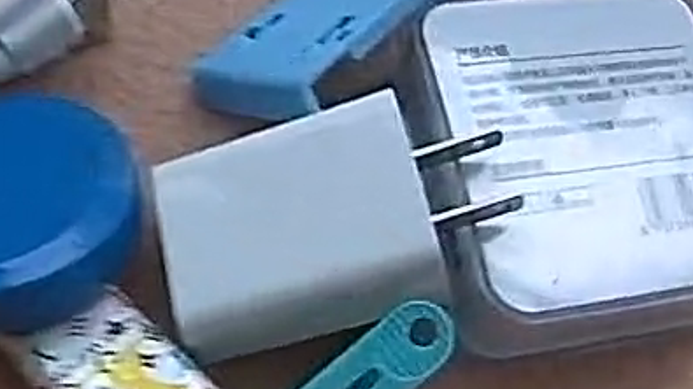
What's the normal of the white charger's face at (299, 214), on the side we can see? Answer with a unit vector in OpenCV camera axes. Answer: (-0.15, -0.37, -0.92)
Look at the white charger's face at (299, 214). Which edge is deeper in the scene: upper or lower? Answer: upper
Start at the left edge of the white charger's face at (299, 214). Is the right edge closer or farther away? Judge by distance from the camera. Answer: closer
